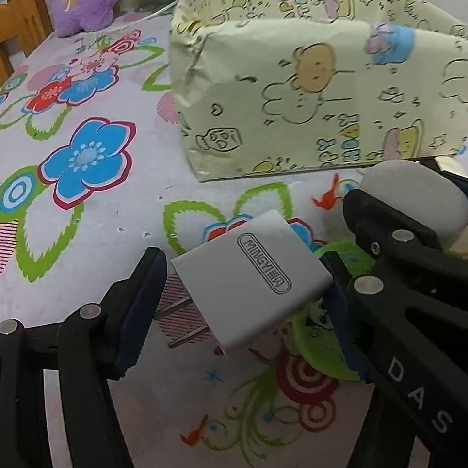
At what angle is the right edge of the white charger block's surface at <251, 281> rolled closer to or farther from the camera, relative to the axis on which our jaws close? 0°.
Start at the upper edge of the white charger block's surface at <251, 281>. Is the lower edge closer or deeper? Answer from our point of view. Closer.
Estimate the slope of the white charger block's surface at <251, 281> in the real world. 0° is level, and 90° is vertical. 4°.
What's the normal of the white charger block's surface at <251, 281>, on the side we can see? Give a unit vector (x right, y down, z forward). (0.00, -0.49, -0.87)
